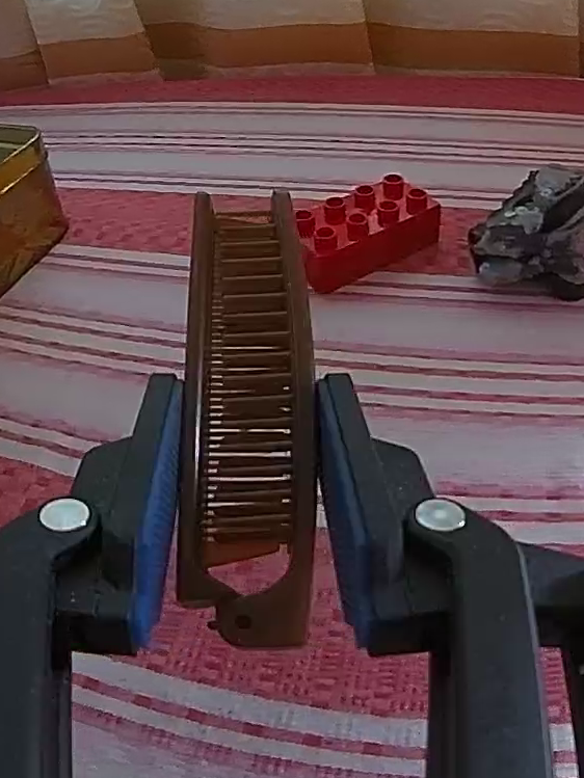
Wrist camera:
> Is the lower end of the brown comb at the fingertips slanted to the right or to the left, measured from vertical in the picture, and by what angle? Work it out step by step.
Ends: lower 245,650; upper 249,191
Result: 0 degrees
